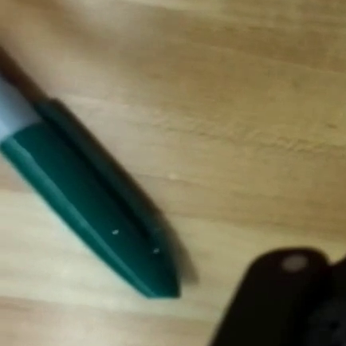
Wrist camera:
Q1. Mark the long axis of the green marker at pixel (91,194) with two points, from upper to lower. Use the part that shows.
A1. (0,76) and (172,299)

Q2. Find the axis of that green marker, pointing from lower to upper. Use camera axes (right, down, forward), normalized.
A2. x=-0.55, y=-0.83, z=0.11

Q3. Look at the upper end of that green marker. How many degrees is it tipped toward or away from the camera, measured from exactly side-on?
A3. away from the camera by 8°

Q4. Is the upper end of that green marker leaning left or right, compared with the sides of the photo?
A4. left

